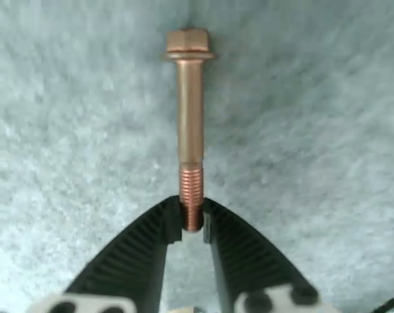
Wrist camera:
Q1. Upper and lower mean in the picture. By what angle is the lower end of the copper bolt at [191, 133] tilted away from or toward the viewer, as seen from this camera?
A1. 22 deg away

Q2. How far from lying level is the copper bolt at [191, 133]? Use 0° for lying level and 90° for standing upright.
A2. 15 deg

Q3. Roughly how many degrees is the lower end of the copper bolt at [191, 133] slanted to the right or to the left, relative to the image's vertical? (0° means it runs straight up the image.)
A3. 1 deg right

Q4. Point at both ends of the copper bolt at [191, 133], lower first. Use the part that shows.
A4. [192, 231] and [189, 28]

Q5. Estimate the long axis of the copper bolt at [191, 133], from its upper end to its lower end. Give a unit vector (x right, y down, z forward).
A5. [0.00, 0.91, 0.40]

